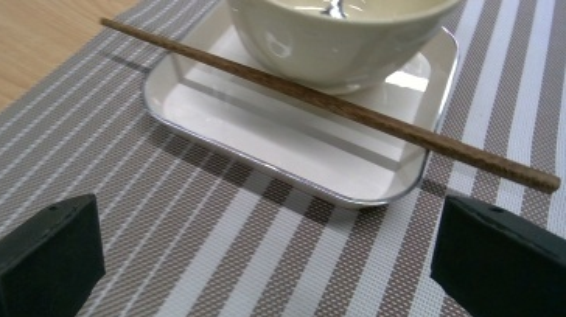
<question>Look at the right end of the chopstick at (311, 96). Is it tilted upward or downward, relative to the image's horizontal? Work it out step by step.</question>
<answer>Ends: right (558, 187); left (100, 20)
Result: downward</answer>
